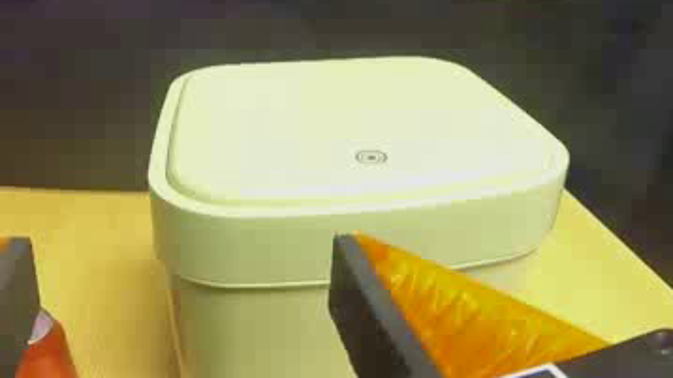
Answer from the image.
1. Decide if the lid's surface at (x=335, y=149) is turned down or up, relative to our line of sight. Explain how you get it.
Normal (right, down, forward): [0.04, -0.84, -0.55]
Result: Up
